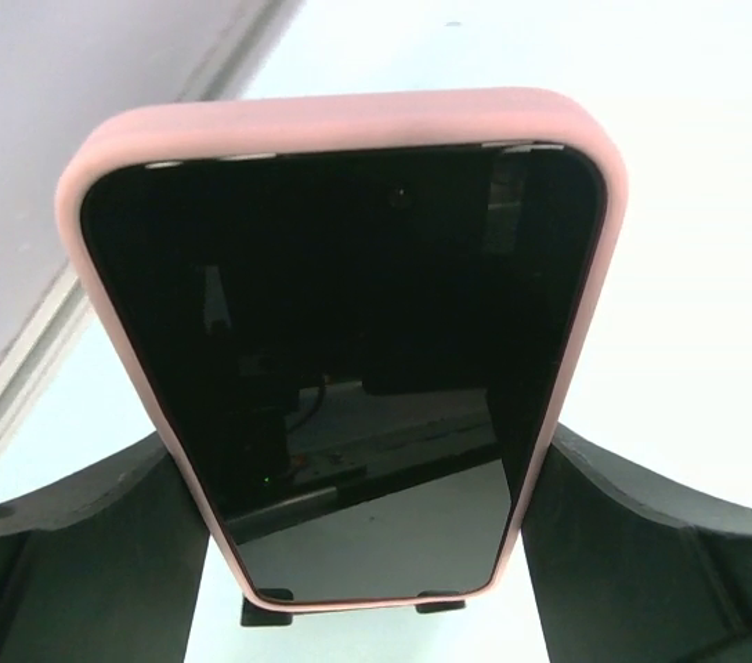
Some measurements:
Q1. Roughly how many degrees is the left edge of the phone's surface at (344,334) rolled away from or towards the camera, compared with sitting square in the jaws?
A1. 2 degrees towards

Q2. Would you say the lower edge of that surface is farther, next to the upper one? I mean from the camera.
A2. yes

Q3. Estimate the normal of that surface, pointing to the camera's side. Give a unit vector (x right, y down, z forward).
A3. [0.05, 0.66, -0.75]

